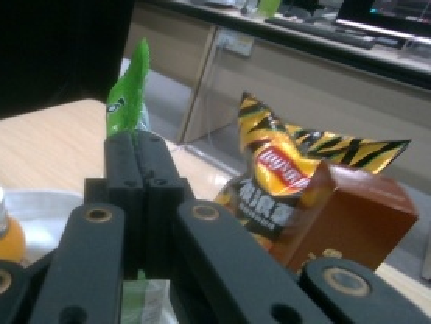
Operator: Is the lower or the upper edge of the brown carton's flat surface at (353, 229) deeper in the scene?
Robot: Lower
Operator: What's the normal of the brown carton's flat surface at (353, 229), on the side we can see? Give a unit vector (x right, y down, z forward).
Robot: [-0.13, 0.45, -0.88]
